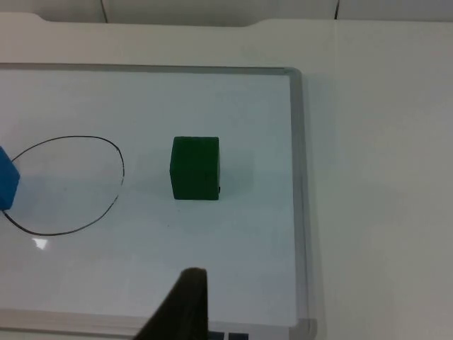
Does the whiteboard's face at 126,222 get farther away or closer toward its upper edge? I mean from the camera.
farther away

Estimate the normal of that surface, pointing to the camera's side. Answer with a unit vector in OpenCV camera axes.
x=-0.04, y=-0.66, z=-0.75

